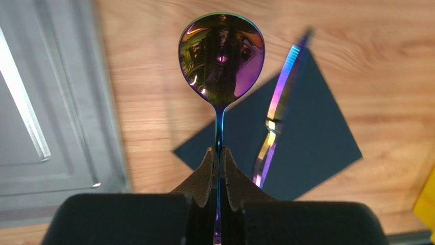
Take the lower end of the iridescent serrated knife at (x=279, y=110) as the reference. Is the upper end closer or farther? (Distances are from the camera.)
closer
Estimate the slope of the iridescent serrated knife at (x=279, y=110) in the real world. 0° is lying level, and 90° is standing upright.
0 degrees
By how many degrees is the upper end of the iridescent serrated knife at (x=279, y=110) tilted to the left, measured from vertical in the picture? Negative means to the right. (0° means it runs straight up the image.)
-17
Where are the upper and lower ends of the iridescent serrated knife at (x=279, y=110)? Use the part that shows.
(x=304, y=27) and (x=256, y=186)
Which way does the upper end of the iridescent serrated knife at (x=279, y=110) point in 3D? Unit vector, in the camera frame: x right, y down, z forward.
x=0.15, y=-0.89, z=-0.43
